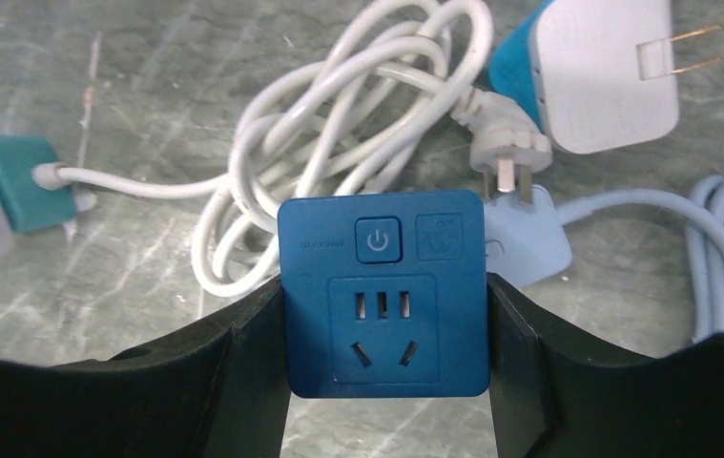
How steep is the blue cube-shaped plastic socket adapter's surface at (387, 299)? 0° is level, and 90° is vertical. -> 14 degrees
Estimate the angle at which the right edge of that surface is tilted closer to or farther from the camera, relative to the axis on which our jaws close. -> 0 degrees
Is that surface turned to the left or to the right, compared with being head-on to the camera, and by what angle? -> 4 degrees to the left
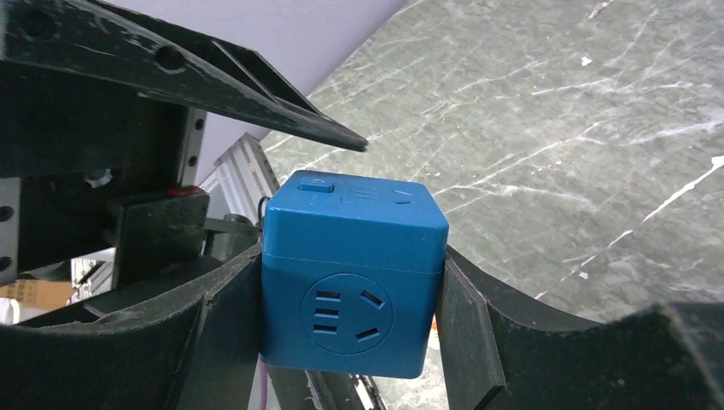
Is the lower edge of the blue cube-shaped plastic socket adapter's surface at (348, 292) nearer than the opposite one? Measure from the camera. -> no
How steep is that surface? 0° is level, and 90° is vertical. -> 45 degrees
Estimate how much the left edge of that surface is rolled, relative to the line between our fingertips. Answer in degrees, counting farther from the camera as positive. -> 0
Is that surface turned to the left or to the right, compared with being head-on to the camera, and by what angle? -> 4 degrees to the left
